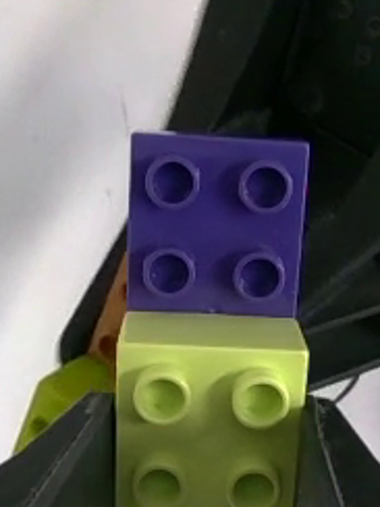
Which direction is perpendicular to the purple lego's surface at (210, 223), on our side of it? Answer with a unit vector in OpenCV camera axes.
x=-0.01, y=0.09, z=-1.00
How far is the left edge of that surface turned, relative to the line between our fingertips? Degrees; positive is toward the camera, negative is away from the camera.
2
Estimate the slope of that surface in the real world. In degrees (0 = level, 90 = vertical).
59°
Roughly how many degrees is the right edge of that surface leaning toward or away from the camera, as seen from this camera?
away by 1°
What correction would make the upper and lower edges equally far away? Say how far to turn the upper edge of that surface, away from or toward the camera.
turn it away from the camera by 3°
